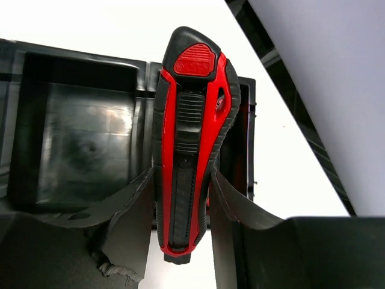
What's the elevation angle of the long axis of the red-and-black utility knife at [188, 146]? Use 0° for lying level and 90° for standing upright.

34°

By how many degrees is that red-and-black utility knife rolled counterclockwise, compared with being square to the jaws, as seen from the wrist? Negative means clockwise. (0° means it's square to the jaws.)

-7

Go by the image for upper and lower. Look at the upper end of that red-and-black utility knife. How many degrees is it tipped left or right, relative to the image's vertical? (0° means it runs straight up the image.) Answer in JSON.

{"direction": "right", "degrees": 7}

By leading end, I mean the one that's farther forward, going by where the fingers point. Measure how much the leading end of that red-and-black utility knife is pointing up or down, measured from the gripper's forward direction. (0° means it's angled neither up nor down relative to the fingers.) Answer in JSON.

{"direction": "up", "degrees": 67}

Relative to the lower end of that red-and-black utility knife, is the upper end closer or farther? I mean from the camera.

closer

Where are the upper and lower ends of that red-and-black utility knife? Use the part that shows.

[203, 28] and [173, 263]

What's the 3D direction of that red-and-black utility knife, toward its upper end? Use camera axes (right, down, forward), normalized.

x=0.12, y=-0.88, z=-0.46

